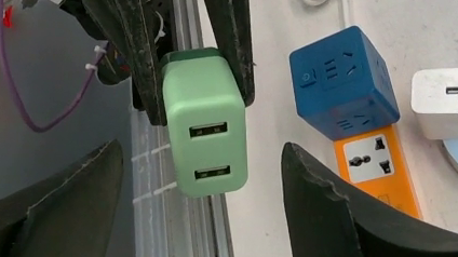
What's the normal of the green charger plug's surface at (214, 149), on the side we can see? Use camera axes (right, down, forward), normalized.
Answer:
x=0.16, y=0.52, z=-0.84
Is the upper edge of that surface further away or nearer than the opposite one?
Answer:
nearer
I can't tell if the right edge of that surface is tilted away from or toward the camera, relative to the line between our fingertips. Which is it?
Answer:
away
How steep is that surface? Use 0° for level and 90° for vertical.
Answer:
65 degrees
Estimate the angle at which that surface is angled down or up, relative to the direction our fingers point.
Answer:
23 degrees up
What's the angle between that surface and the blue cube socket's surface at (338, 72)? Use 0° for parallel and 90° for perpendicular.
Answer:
68 degrees
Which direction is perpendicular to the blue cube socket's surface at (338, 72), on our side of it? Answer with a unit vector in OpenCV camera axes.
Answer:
x=-0.57, y=-0.33, z=-0.75
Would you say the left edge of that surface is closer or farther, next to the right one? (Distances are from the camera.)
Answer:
farther
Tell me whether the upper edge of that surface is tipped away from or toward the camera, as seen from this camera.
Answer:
away
